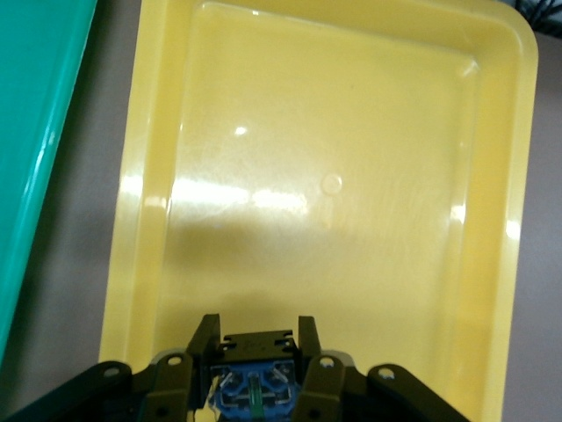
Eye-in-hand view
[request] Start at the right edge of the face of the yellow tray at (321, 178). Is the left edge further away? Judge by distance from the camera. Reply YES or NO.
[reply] NO
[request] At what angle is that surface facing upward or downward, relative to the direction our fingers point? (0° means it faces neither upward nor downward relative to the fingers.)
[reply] Upward by 7°.
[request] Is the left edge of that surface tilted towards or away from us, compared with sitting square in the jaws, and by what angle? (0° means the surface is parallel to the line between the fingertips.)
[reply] Towards us by 10°.
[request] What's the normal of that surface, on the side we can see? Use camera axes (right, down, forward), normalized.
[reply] x=0.18, y=-0.02, z=-0.98
